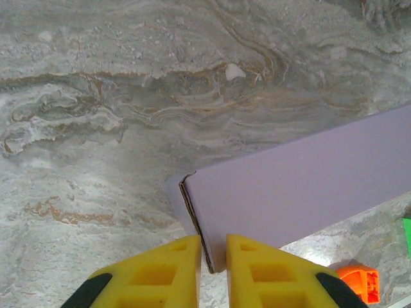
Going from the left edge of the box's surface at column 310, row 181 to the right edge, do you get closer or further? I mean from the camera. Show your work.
Normal (right, down, forward): [0.17, -0.22, -0.96]
Result: further
